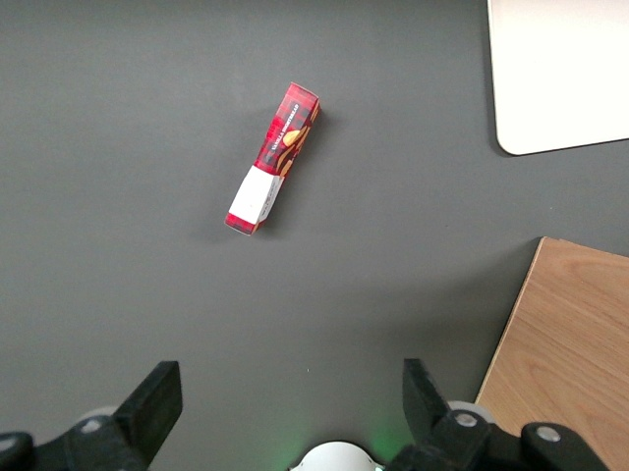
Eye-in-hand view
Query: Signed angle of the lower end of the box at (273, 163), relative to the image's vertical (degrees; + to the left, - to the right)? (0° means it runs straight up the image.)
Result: 26
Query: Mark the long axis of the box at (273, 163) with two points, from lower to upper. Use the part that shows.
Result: (239, 231) and (309, 91)
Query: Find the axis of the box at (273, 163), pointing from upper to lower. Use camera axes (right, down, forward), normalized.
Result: x=-0.47, y=0.87, z=0.16
